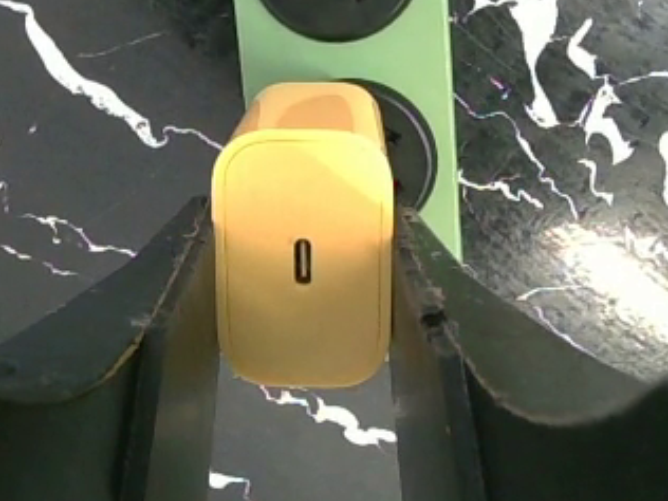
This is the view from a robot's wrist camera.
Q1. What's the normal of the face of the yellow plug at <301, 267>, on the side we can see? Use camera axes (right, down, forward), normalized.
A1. x=-0.03, y=0.43, z=-0.90

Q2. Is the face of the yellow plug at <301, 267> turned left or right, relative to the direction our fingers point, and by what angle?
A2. left by 3°

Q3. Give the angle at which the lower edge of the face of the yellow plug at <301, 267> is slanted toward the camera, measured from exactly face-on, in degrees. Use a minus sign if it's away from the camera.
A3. -27

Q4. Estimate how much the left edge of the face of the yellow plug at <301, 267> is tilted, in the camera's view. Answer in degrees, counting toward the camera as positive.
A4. -4

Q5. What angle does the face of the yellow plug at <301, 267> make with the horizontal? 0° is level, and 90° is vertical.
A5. 6°

